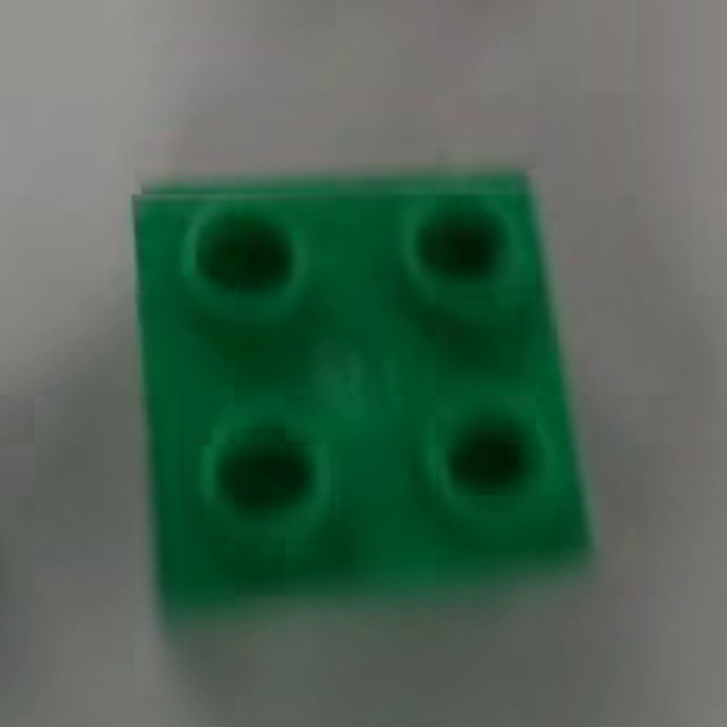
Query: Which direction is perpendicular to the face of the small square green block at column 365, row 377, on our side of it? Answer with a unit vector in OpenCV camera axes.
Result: x=0.05, y=-0.26, z=-0.96
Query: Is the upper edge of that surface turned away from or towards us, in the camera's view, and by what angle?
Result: 15 degrees away from us.
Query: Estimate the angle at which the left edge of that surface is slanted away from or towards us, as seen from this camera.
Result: 3 degrees towards us.
